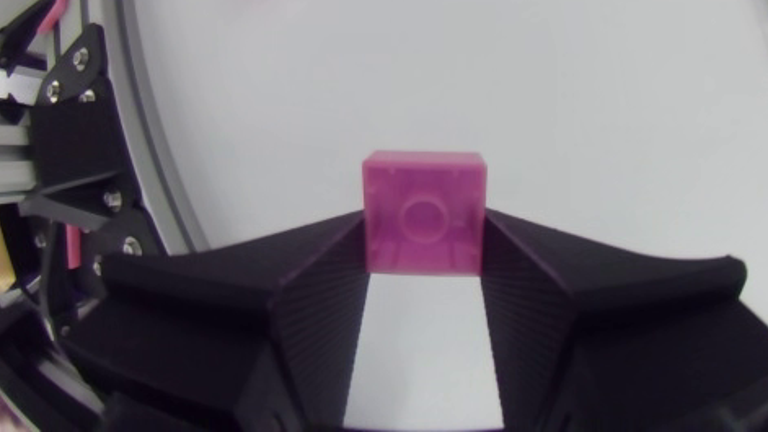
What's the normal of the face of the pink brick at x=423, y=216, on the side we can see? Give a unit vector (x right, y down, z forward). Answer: [-0.14, 0.32, -0.94]
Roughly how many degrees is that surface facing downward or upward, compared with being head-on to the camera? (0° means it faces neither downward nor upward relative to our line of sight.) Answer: 19° down
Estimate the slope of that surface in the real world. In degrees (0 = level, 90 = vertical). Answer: 7°
